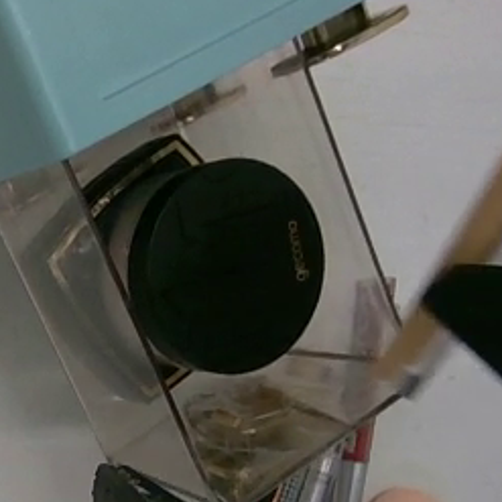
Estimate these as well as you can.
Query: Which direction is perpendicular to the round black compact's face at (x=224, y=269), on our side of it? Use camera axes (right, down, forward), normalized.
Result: x=0.64, y=-0.02, z=-0.77
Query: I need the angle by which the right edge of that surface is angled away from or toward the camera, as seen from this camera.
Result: 38° away
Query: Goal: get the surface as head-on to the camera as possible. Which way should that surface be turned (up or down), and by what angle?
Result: 0°
